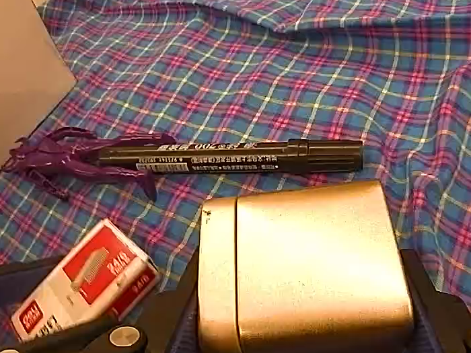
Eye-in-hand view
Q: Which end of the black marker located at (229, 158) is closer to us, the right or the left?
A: right
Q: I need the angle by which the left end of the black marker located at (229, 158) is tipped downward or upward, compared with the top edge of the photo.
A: 0°
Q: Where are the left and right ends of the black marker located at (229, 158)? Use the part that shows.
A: (95, 158) and (363, 157)
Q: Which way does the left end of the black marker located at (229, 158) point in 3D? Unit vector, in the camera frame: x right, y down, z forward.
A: (-0.95, -0.01, 0.31)
